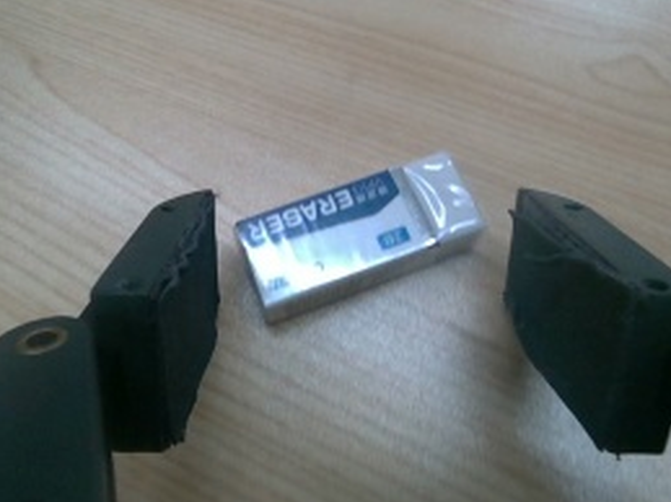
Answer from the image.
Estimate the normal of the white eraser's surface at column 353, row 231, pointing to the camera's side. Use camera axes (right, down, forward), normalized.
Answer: (0.02, -0.33, -0.94)
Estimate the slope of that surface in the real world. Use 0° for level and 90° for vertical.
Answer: 0°
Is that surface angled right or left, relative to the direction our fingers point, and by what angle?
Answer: left by 2°
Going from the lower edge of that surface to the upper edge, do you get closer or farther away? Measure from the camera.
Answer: farther away
